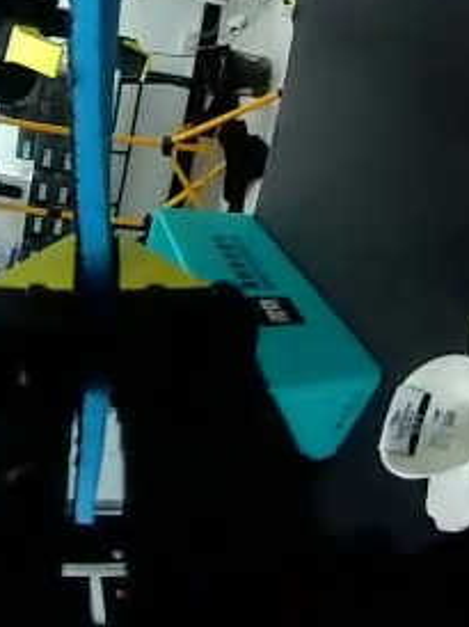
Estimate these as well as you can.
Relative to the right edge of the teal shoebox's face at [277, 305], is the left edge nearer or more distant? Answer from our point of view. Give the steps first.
Normal (right, down, forward): x=0.26, y=-0.80, z=-0.53
Result: Nearer
